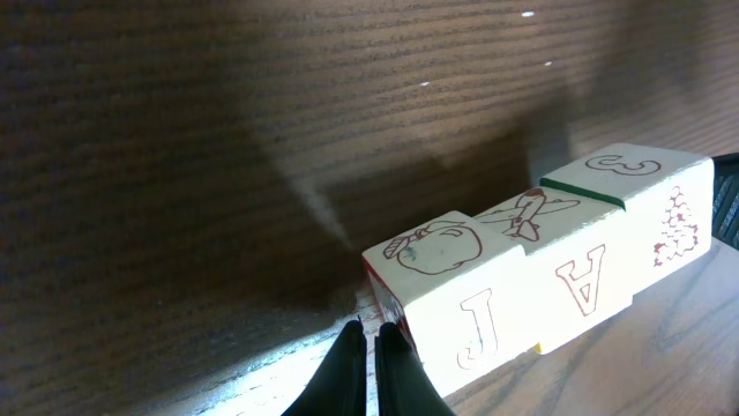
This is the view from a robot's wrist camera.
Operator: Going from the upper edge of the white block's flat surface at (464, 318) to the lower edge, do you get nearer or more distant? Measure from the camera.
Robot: More distant
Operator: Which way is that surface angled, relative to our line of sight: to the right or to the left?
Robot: Right
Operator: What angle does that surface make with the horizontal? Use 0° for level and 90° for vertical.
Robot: 11 deg
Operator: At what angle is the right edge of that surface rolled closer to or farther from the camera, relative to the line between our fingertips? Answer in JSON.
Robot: {"direction": "farther", "degrees": 18}
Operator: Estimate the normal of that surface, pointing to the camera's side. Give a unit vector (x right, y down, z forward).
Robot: (0.31, 0.24, -0.92)
